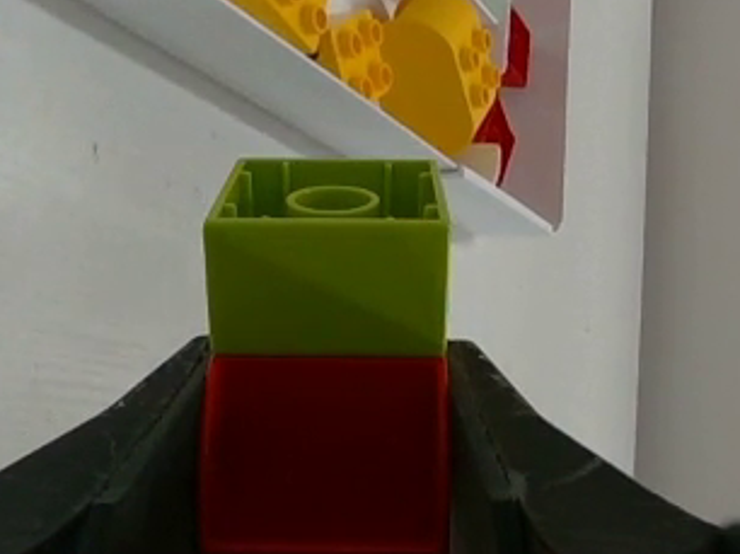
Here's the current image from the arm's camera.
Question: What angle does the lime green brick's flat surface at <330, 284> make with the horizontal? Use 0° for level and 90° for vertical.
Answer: 63°

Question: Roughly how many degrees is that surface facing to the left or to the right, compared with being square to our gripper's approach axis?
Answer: right by 2°

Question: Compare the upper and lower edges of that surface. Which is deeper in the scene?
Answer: lower

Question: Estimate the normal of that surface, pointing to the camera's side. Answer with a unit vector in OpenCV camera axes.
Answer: [0.02, 0.36, -0.93]

